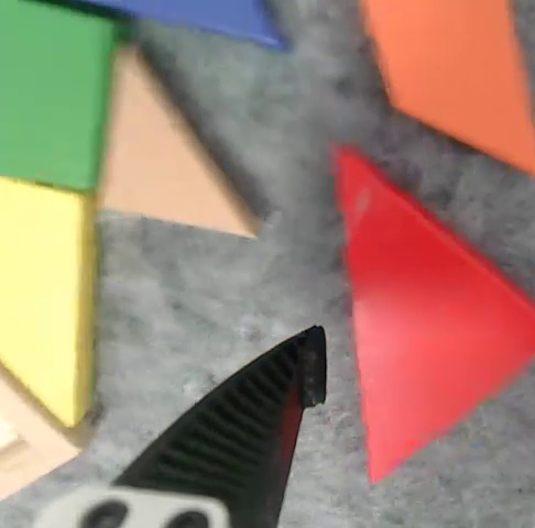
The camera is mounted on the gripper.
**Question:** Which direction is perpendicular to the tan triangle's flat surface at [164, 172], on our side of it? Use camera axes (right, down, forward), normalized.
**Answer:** [-0.18, 0.34, -0.92]

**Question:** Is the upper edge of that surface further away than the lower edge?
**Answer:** No.

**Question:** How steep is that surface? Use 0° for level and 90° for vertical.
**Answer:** 3°.

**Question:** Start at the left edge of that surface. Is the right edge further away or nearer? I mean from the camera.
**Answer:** Nearer.

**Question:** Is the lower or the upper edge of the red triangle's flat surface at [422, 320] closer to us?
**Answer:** Upper.

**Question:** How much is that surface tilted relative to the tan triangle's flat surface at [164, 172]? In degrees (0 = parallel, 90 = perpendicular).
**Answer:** 4°.

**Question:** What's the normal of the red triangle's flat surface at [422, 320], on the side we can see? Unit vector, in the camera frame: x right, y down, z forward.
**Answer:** [-0.24, 0.36, -0.90]

